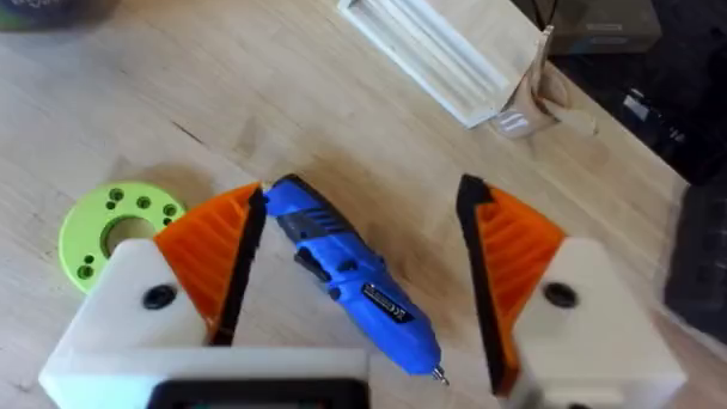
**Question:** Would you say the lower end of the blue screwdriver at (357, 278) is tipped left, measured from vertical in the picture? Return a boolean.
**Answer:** false

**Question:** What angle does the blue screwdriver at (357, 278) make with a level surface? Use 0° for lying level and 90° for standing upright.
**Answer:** 4°

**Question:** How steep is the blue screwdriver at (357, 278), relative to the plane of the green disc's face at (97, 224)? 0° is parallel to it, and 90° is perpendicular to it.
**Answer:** 4°

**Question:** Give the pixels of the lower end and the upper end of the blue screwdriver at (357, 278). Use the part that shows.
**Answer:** (446, 385) and (276, 182)

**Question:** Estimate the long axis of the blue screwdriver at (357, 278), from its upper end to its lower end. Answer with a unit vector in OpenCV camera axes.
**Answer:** [0.64, 0.77, 0.00]

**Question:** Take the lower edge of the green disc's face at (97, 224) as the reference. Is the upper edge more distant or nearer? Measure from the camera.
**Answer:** more distant

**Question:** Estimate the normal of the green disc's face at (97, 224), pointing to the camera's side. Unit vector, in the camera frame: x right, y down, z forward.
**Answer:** [0.35, -0.21, -0.91]

